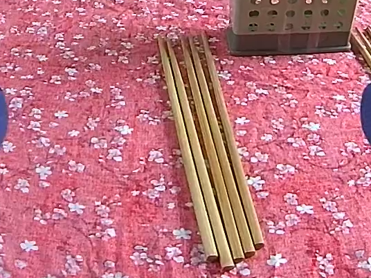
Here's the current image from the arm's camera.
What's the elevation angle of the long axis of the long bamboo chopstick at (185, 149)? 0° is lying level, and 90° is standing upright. 0 deg
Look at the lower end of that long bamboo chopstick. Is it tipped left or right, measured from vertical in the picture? right
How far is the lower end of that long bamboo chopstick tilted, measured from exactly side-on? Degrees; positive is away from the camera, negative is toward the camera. -49
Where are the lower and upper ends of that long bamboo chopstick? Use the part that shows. (212, 259) and (160, 37)
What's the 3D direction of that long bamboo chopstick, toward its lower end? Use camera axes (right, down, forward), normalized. x=0.16, y=0.68, z=-0.72
